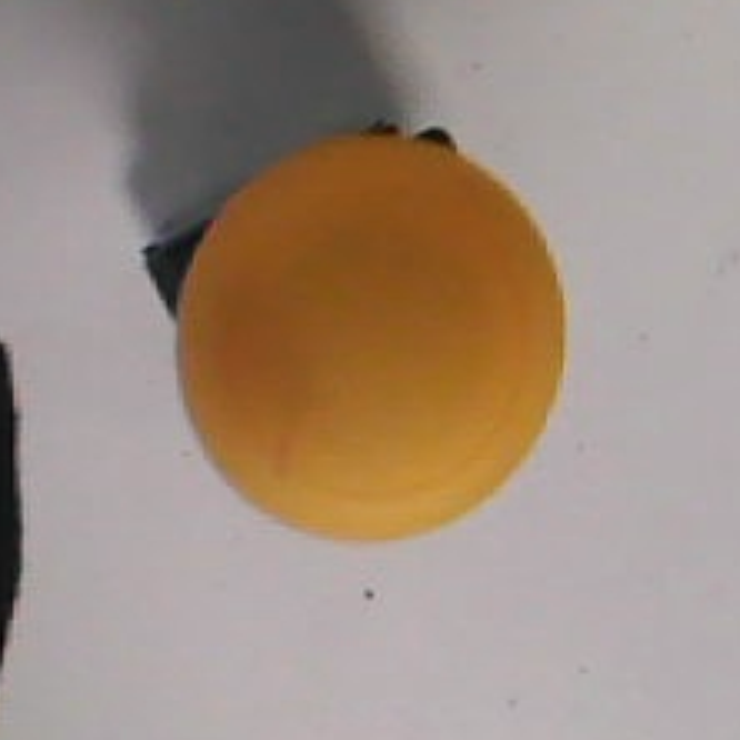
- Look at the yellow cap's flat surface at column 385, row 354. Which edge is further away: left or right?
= the right edge
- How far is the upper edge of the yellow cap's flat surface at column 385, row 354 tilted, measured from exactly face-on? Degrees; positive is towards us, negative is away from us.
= 14
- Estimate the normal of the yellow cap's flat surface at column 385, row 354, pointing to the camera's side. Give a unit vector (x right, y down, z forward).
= x=0.15, y=0.24, z=-0.96
